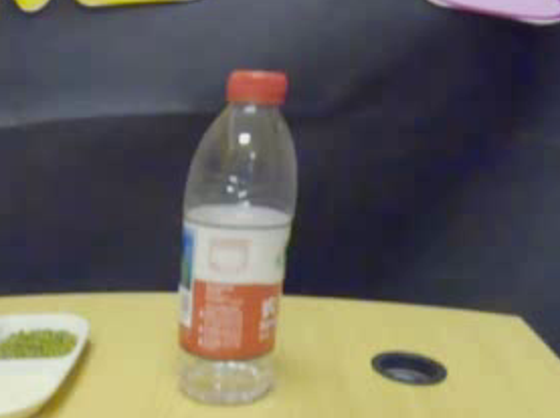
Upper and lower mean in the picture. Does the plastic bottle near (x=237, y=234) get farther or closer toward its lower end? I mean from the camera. Farther.
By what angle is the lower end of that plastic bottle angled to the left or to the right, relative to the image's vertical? Left by 6°.
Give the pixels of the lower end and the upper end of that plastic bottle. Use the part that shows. (x=225, y=402) and (x=258, y=71)
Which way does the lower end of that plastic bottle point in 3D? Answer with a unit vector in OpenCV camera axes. x=-0.09, y=0.99, z=0.09
